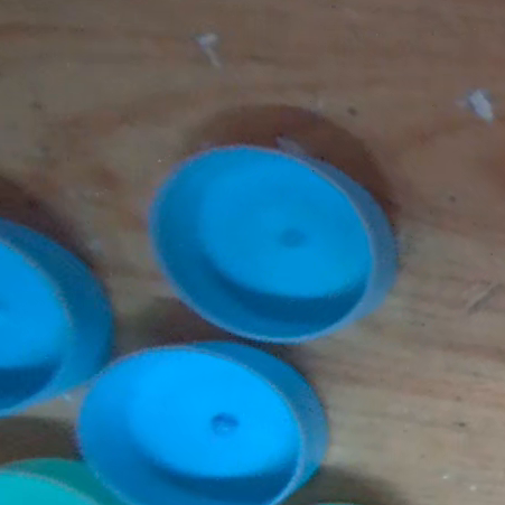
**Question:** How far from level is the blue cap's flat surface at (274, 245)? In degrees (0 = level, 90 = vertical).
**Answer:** 8 deg

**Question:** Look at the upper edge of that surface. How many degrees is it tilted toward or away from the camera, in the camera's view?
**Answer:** Toward by 15 deg

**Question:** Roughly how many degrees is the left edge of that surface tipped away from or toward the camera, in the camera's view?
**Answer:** Away by 25 deg

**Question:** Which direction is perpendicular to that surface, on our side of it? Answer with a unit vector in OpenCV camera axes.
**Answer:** x=-0.42, y=0.25, z=-0.87

